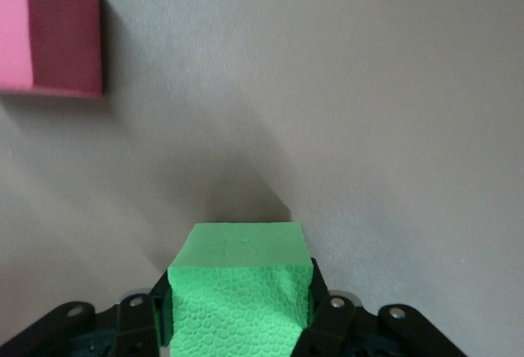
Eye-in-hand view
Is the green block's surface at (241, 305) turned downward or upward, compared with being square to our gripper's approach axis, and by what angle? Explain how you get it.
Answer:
Normal (right, down, forward): x=0.08, y=0.19, z=-0.98
Fingers: x=0.01, y=-0.13, z=0.99
Result: Down by 3 degrees.
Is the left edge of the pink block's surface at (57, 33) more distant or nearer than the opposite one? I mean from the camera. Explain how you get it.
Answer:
Normal (right, down, forward): x=1.00, y=0.03, z=0.01
Result: Nearer.
